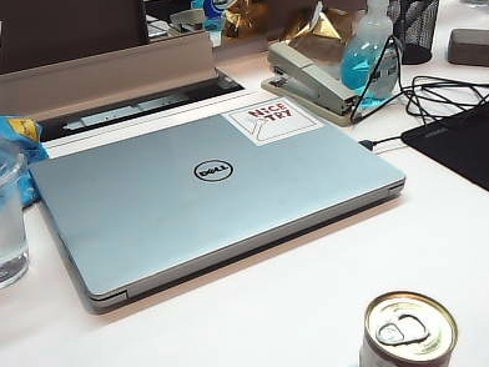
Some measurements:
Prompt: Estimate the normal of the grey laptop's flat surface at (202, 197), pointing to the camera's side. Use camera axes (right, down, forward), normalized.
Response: (-0.02, -0.83, -0.56)

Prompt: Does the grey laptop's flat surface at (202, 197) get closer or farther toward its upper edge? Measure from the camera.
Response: Farther.

